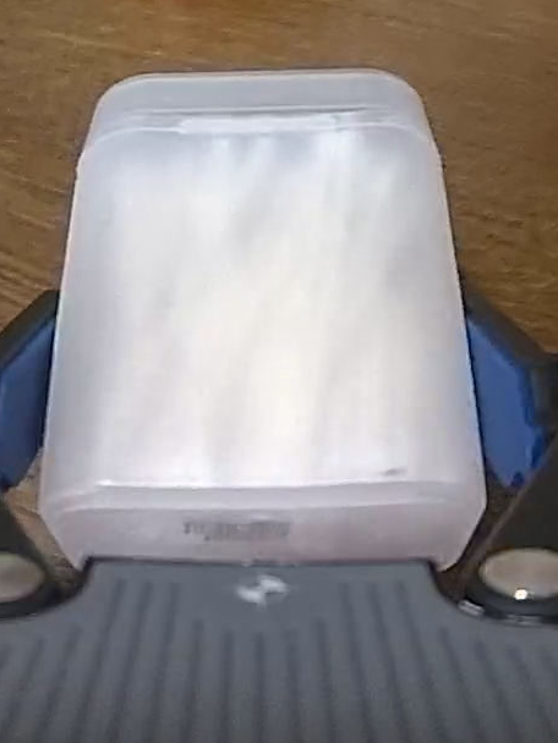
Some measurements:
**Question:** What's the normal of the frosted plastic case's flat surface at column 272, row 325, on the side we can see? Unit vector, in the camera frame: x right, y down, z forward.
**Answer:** [0.03, -0.50, -0.86]

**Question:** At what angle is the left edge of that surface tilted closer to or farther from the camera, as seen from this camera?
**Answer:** closer by 2 degrees

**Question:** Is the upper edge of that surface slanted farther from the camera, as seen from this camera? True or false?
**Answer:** true

